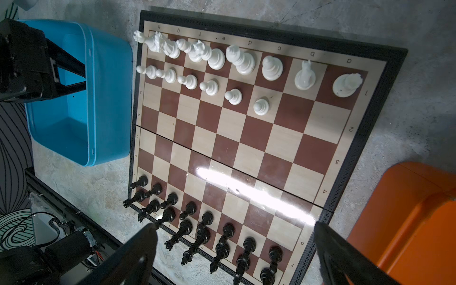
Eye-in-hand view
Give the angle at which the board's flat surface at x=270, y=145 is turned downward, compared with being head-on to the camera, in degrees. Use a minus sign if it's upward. 11
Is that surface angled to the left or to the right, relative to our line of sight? to the left
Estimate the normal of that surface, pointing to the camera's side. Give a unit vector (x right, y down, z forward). (-0.40, 0.17, -0.90)
